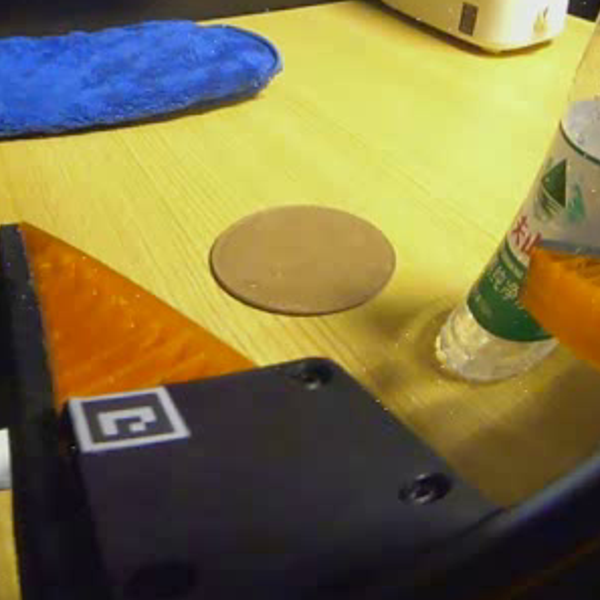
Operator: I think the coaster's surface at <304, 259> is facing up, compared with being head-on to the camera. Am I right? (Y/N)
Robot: Y
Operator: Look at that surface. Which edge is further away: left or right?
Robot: the right edge
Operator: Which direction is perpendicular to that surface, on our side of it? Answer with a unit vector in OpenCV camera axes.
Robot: (0.19, -0.68, -0.70)
